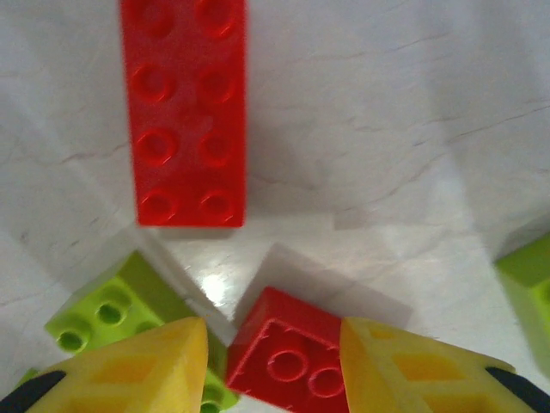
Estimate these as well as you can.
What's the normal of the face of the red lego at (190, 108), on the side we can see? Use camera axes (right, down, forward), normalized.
x=0.06, y=0.29, z=-0.96
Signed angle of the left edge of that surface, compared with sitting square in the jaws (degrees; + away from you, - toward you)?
-2
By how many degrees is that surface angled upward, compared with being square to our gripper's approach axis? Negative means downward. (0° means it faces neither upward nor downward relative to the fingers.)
9
